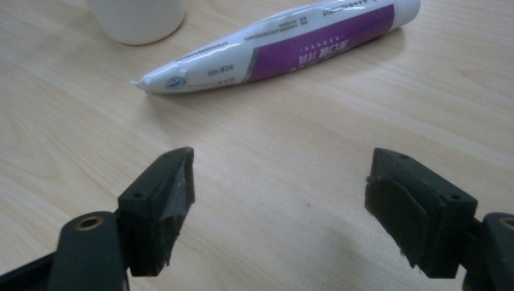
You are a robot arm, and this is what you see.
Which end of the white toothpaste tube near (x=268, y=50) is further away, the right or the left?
right
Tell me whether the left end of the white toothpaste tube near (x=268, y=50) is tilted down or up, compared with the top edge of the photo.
down
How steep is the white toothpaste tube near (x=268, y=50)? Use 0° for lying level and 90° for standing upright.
2°
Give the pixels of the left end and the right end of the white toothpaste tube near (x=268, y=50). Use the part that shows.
(x=136, y=89) and (x=420, y=6)
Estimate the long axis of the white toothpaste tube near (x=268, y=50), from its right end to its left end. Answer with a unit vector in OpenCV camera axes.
(-0.94, 0.32, -0.14)
